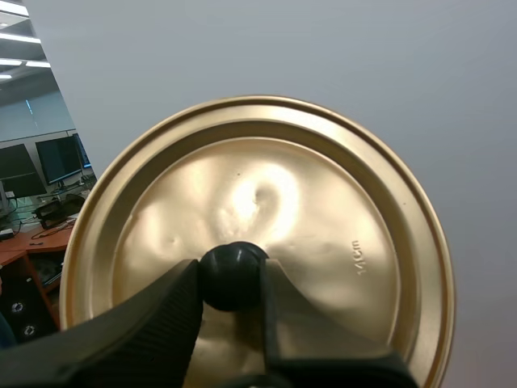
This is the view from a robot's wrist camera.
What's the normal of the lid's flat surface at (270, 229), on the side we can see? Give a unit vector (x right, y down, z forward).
x=-0.15, y=-0.23, z=-0.96
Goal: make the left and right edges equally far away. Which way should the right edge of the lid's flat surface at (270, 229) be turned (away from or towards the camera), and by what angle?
Turn it 7 deg away from the camera
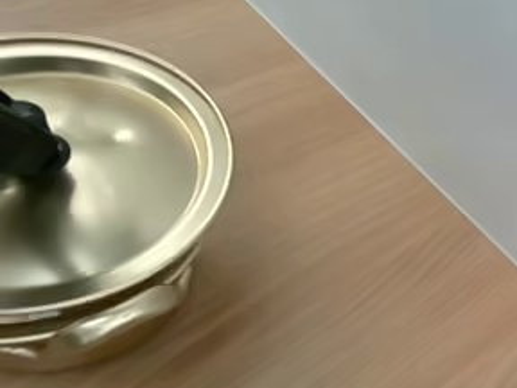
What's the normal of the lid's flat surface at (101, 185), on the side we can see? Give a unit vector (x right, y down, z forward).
x=-0.05, y=-0.65, z=-0.76
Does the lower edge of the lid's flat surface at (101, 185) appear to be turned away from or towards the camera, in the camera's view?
Towards
